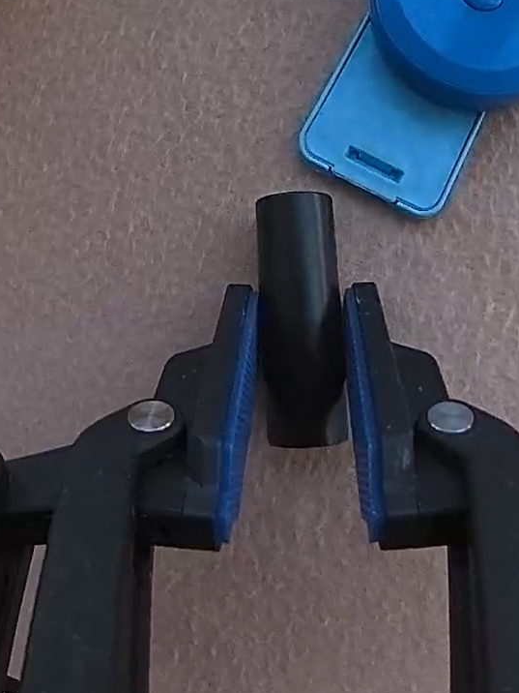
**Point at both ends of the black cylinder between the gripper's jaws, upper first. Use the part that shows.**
<290, 191> and <313, 448>

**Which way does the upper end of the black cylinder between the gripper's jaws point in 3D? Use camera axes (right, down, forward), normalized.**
[-0.08, -1.00, -0.03]

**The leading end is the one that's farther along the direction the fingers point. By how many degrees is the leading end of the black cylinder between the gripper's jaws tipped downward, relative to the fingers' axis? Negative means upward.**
-58

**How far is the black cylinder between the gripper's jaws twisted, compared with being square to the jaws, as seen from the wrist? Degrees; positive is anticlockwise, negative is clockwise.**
6

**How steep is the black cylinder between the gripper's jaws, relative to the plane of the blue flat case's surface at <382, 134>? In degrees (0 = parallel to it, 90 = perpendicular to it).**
0 deg

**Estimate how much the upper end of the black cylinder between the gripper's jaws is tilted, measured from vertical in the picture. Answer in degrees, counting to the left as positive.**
5

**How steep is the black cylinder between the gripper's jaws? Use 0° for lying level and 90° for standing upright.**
0 deg

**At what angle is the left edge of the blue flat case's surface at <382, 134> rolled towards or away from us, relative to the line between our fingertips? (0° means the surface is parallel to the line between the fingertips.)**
2 deg away from us

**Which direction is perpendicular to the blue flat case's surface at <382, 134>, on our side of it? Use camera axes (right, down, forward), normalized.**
[-0.11, 0.04, -0.99]

